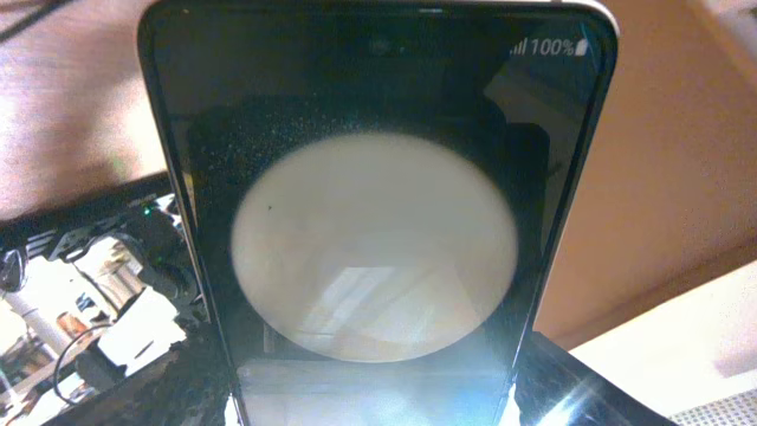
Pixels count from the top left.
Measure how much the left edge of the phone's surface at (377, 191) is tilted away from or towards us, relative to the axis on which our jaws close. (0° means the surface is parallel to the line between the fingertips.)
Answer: 1° towards
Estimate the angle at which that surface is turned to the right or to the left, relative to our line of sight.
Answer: 0°
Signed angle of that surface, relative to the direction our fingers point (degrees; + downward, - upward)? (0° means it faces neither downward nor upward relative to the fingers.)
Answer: 0
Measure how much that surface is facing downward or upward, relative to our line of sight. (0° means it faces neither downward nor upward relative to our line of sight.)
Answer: 23° down
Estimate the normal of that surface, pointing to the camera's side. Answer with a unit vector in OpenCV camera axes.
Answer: (0.01, 0.44, -0.90)
